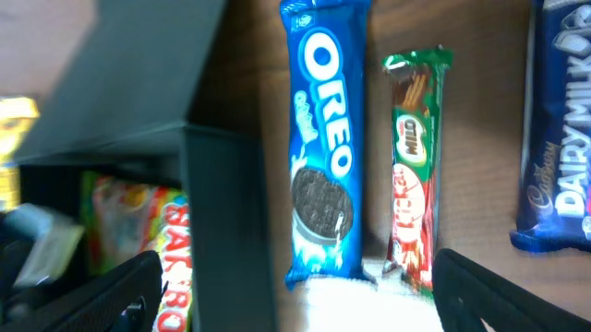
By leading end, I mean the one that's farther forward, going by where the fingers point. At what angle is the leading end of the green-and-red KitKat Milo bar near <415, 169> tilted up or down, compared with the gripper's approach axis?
63° up
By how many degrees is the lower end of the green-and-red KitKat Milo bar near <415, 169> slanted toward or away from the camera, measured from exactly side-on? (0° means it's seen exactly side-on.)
2° toward the camera
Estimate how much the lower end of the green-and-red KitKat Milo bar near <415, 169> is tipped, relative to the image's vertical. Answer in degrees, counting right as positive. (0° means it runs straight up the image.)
-1
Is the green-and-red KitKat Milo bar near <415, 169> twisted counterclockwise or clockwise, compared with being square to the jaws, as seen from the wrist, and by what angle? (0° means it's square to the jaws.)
2° clockwise
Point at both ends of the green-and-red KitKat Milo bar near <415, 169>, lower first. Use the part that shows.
<411, 288> and <417, 50>
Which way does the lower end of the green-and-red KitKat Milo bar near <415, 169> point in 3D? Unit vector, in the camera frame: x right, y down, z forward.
x=-0.04, y=1.00, z=-0.03
